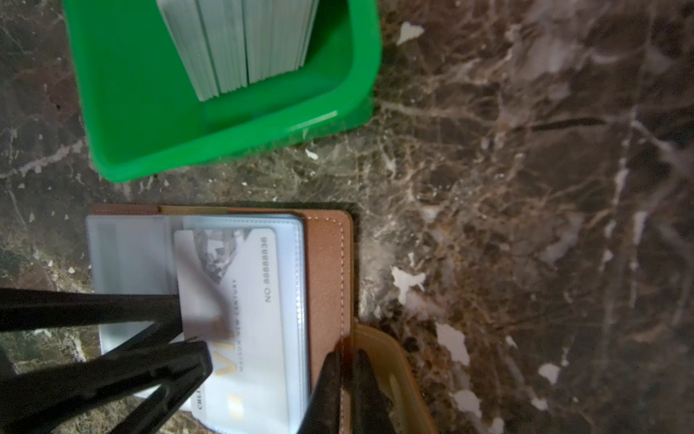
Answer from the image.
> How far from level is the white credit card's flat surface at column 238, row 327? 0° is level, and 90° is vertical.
3°
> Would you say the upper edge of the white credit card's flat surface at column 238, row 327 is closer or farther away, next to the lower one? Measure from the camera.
Closer
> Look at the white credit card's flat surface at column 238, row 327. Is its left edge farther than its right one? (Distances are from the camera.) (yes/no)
Yes
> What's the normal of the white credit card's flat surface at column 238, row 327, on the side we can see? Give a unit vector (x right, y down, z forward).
x=-0.27, y=0.07, z=-0.96
